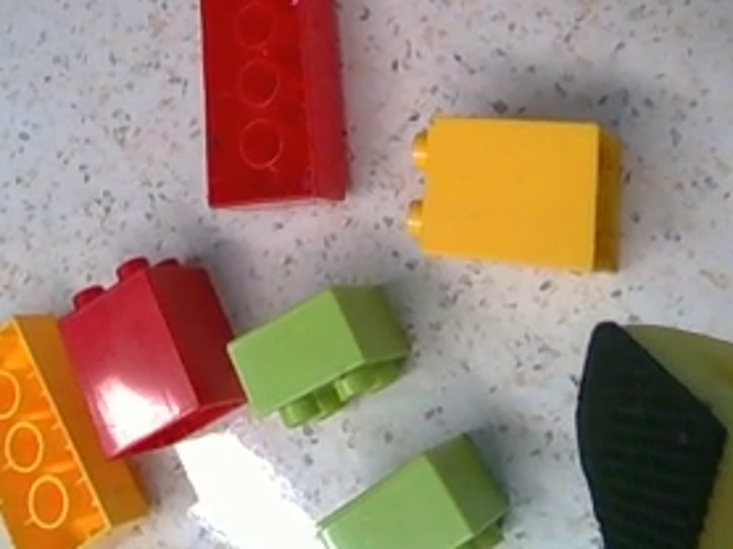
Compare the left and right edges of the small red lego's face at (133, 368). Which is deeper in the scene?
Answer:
Left
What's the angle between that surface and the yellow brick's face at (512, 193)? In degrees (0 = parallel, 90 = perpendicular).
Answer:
1°
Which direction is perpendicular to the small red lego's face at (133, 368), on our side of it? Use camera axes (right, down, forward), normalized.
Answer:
[-0.38, 0.01, -0.93]
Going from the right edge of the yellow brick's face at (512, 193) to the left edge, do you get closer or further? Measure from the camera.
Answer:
Further
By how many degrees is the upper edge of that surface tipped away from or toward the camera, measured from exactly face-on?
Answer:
Away by 4°
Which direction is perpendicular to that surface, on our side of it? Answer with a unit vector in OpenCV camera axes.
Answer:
[-0.36, -0.01, -0.93]
